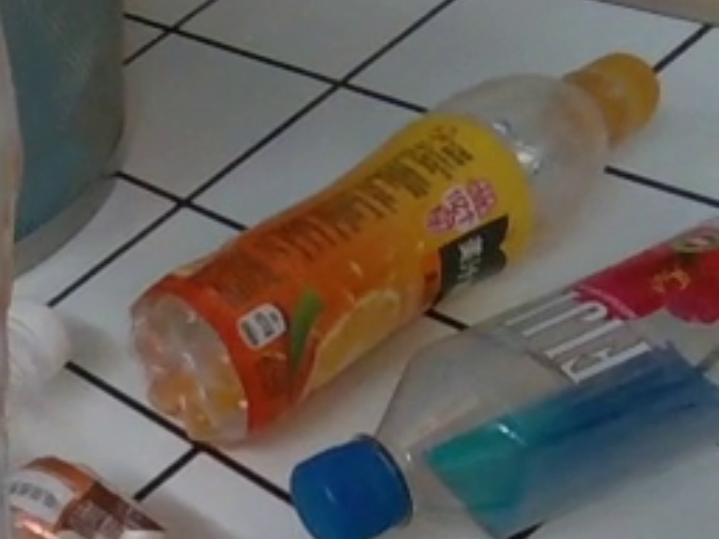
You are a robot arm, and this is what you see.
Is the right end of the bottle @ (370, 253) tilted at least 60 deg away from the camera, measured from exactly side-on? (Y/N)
N

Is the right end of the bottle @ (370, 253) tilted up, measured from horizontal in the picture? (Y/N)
Y

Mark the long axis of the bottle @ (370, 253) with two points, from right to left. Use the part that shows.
(650, 67) and (151, 399)

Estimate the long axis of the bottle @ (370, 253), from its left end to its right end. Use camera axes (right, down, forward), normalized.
(0.67, -0.45, 0.59)

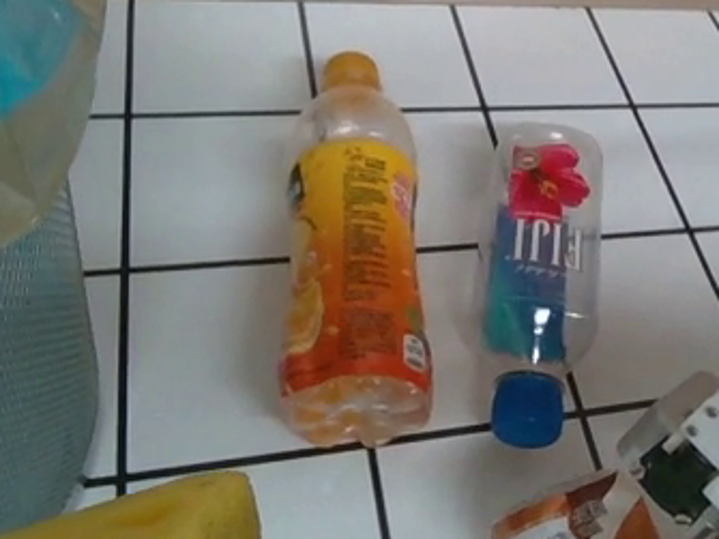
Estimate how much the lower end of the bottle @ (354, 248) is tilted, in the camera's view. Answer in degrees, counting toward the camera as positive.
37

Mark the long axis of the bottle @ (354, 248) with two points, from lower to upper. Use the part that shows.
(359, 446) and (349, 52)

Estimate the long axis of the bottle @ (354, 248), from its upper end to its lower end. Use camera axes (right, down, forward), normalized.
(0.03, 0.83, -0.56)

